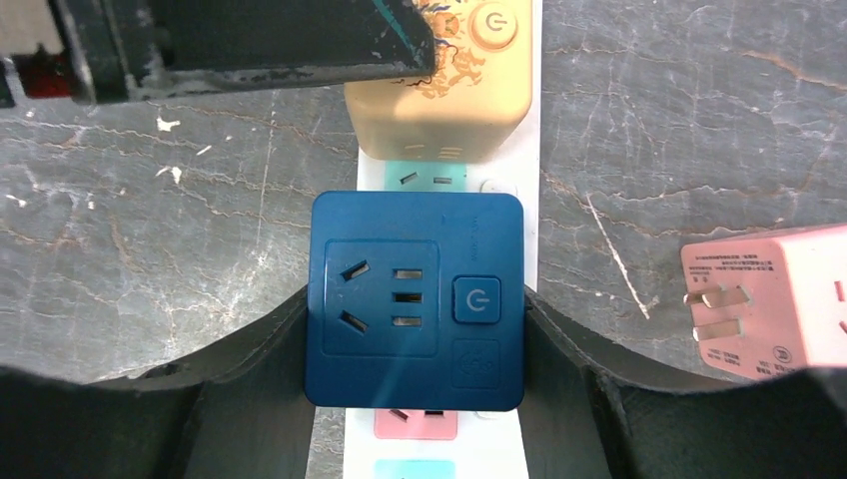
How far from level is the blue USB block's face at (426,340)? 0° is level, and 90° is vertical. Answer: 5 deg
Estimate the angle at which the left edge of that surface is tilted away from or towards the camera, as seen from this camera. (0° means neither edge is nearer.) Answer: Away by 1 deg
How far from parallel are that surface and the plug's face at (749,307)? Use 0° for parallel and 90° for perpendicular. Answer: 85 deg
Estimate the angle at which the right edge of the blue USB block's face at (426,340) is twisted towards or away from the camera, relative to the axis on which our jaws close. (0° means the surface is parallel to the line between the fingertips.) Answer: Towards by 2 deg
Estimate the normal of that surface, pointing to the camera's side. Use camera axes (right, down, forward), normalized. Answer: [-0.03, -0.12, -0.99]
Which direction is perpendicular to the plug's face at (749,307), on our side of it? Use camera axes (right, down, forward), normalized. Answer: [-0.98, 0.16, -0.07]
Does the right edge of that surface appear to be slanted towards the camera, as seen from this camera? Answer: Yes
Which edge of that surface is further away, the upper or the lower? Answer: Lower
